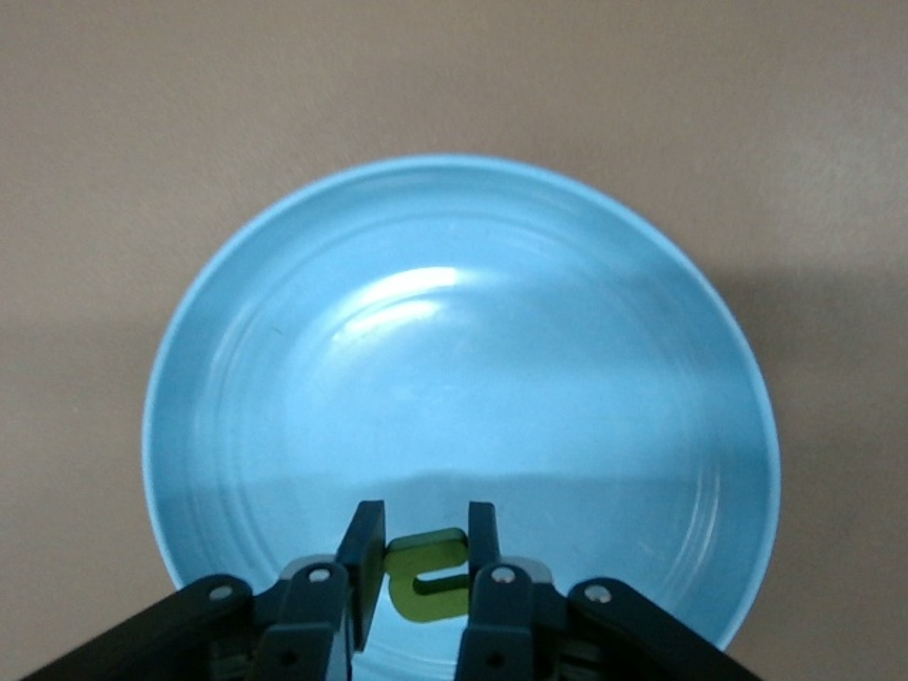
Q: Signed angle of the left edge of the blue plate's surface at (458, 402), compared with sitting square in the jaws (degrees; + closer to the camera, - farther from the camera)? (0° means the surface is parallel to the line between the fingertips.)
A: -7
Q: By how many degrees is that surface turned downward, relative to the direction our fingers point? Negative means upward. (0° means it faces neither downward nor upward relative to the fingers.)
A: 4
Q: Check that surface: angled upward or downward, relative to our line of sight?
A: Down
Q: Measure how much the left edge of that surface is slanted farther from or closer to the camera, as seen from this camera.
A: Farther by 7°
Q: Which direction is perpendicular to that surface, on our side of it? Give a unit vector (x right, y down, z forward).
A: (-0.13, 0.14, -0.98)
